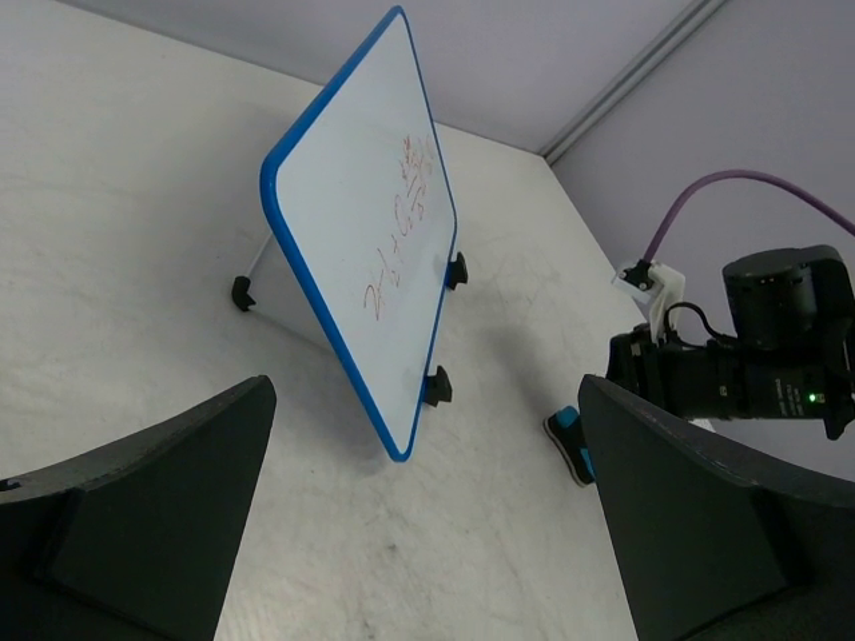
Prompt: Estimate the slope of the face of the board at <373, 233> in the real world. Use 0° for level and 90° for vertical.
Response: 39°

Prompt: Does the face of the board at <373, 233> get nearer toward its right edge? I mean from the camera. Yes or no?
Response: no

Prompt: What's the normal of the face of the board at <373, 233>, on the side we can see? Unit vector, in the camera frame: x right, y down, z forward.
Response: (0.96, -0.09, -0.28)

